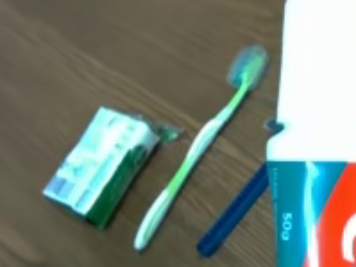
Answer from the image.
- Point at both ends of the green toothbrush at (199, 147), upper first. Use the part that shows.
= (265, 50) and (133, 247)
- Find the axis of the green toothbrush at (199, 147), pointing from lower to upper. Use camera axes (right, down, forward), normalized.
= x=0.55, y=-0.80, z=0.25
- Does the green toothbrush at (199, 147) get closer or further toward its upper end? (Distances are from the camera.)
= Further.
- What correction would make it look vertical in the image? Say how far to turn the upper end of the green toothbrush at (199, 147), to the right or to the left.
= Turn it to the left by 34°.
